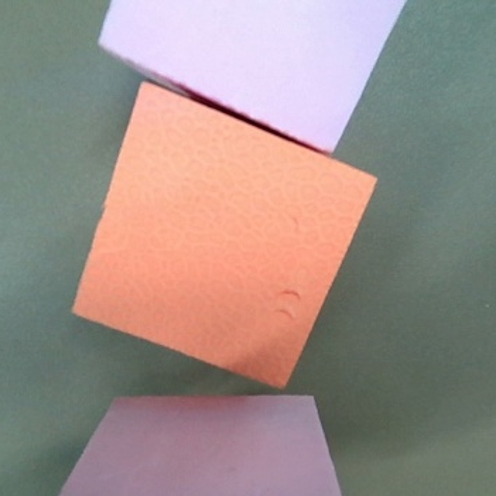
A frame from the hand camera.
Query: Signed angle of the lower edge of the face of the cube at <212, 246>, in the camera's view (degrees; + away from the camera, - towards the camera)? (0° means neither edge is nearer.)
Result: 10
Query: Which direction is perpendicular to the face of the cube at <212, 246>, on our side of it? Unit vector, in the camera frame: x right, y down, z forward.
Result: [-0.01, 0.17, -0.99]
